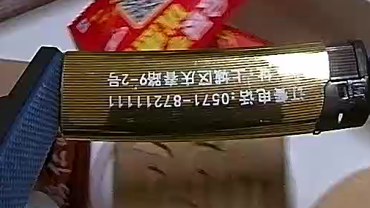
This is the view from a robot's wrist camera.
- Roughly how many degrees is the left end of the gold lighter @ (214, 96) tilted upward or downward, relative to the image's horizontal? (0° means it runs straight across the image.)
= down by 3 degrees
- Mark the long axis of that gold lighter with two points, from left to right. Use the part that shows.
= (60, 98) and (368, 81)
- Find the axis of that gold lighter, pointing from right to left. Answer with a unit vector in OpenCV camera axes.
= [-1.00, 0.04, 0.05]
